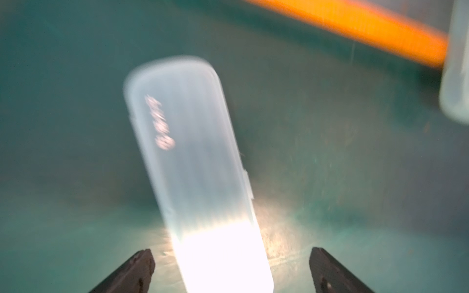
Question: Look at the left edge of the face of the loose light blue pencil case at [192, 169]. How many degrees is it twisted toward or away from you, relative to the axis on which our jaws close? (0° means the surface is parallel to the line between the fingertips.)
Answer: toward by 11 deg

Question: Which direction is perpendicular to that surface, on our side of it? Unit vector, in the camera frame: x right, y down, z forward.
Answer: x=0.21, y=-0.01, z=-0.98

